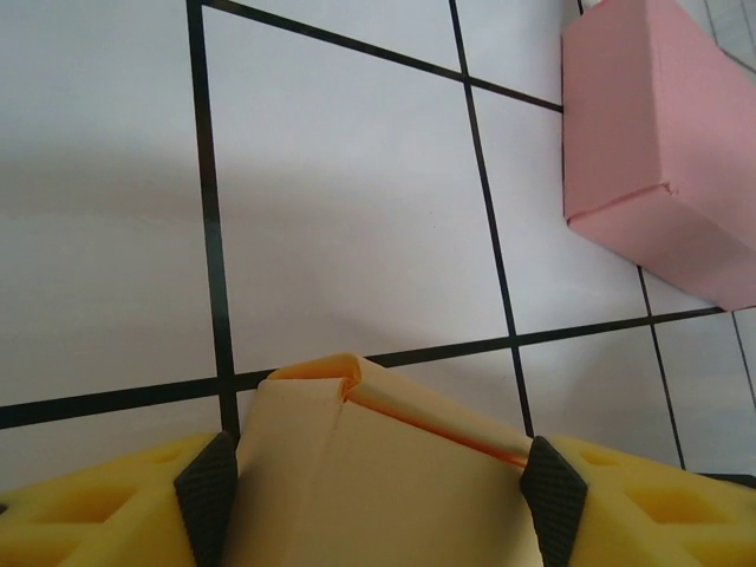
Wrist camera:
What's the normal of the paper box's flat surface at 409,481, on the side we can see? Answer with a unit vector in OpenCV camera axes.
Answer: x=0.50, y=-0.17, z=-0.85
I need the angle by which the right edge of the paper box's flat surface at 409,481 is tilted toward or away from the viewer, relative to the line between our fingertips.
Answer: Away by 30 degrees.
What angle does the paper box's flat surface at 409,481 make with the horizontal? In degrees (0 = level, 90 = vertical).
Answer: 4 degrees.
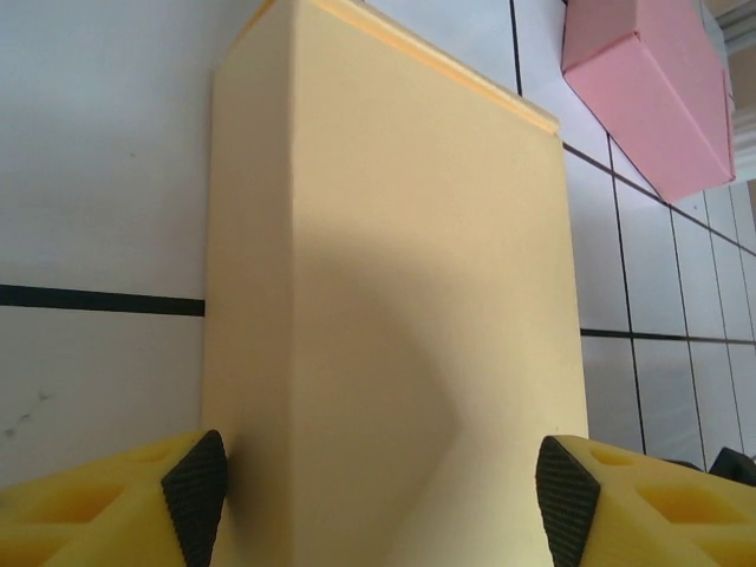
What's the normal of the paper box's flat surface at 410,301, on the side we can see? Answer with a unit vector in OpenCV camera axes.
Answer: x=0.64, y=-0.14, z=-0.76
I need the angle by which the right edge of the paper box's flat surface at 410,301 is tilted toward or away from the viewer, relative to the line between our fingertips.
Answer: Away by 40 degrees.
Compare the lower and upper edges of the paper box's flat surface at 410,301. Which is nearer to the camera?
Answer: Lower.
